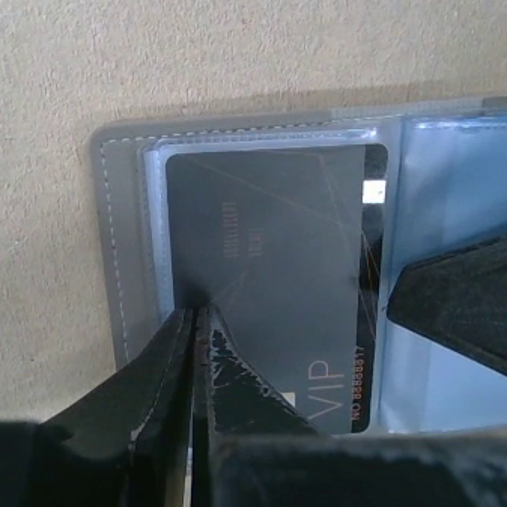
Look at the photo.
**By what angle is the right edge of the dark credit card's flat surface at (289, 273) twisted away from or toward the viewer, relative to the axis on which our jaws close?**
Away by 9 degrees.

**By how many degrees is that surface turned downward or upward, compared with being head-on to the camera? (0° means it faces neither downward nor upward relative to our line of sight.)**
Down by 23 degrees.

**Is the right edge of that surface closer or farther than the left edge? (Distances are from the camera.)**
Farther.

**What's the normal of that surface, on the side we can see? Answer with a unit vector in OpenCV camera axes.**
[0.21, 0.34, -0.92]

